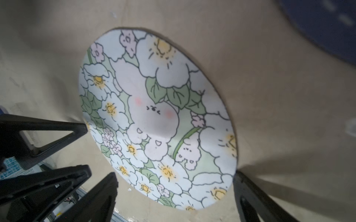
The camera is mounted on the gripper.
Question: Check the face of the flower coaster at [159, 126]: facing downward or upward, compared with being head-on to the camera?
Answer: down

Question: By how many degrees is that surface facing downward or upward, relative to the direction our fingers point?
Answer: 1 deg down

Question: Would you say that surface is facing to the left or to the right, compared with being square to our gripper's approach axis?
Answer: left

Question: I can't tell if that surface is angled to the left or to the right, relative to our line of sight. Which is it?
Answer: left

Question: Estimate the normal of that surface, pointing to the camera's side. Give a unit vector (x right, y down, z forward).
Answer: x=-0.41, y=0.41, z=-0.81

